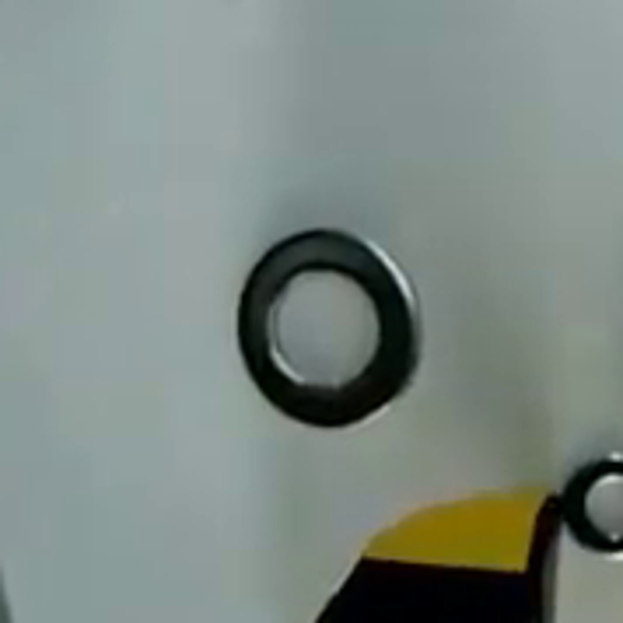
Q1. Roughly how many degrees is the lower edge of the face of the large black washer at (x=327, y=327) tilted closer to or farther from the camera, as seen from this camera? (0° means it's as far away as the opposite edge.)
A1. 2 degrees farther

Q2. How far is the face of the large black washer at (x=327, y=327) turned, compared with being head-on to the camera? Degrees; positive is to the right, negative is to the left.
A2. -21

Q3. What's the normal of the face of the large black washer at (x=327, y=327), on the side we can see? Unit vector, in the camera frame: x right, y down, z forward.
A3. x=-0.38, y=0.00, z=-0.93

